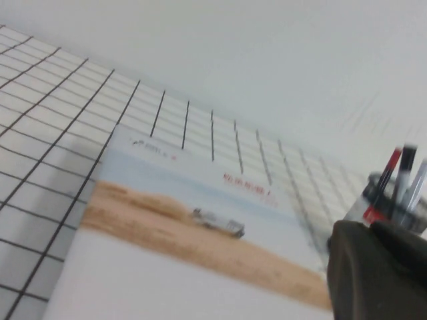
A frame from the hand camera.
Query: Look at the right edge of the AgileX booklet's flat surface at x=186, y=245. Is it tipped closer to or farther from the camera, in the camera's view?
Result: Farther.
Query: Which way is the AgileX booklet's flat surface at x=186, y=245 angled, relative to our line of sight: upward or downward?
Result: Up.
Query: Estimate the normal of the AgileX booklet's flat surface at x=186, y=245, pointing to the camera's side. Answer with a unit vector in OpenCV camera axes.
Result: [0.43, -0.81, -0.39]
